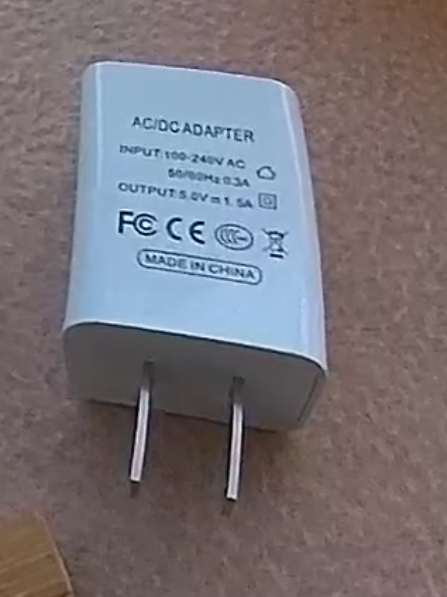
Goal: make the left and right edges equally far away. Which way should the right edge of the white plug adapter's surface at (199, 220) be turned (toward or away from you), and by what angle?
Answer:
turn it 7° toward me
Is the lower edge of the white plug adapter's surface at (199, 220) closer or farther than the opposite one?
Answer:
closer
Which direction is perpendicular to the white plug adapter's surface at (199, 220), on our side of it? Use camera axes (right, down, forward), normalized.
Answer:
(0.13, -0.52, -0.84)
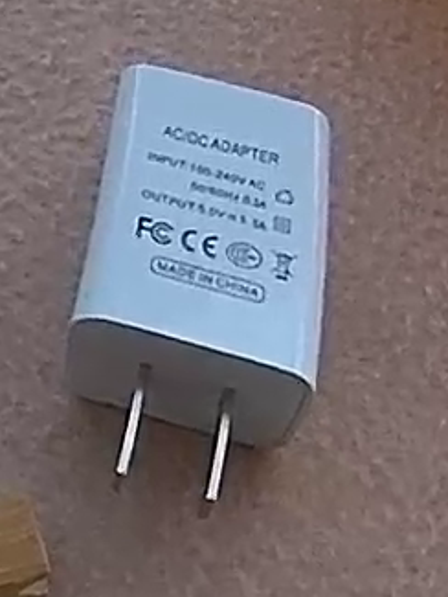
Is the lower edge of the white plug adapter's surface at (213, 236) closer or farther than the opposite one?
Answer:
closer
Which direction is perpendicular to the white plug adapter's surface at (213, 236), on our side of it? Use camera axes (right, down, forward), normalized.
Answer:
(0.20, -0.52, -0.83)
